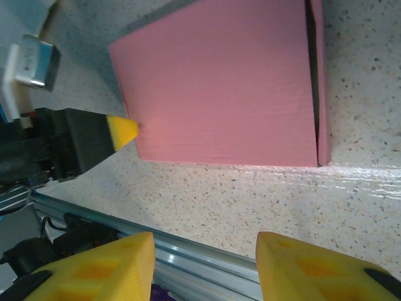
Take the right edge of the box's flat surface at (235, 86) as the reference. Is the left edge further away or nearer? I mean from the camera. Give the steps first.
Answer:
Normal (right, down, forward): x=-0.57, y=0.32, z=-0.76
Result: Further away.
